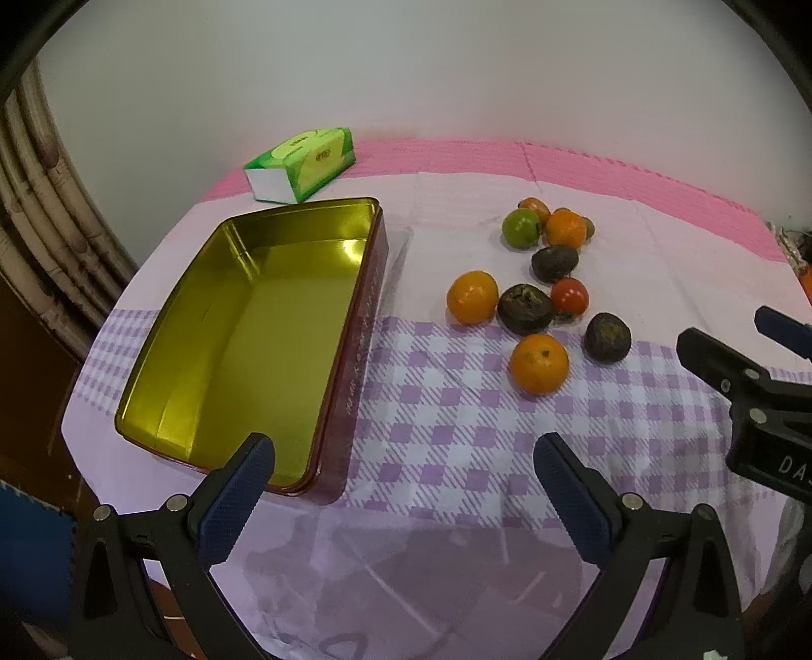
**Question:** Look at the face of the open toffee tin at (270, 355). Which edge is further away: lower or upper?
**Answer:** upper

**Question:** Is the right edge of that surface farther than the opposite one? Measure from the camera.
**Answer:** no

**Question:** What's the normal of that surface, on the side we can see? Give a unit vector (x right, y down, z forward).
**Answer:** [-0.09, -0.58, -0.81]

